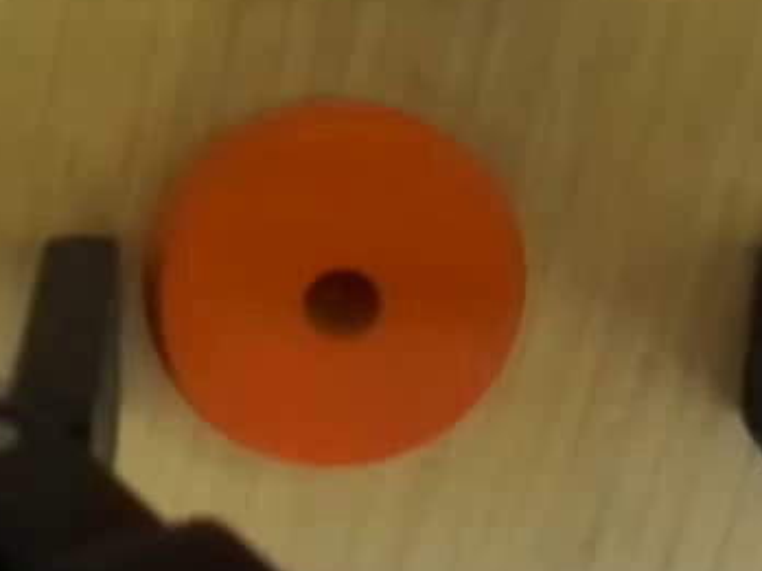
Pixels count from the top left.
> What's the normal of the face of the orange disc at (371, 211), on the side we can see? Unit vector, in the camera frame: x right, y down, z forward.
(0.16, 0.31, -0.94)
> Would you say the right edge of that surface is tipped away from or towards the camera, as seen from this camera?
away from the camera
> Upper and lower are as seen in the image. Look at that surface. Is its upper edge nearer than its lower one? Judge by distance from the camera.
yep
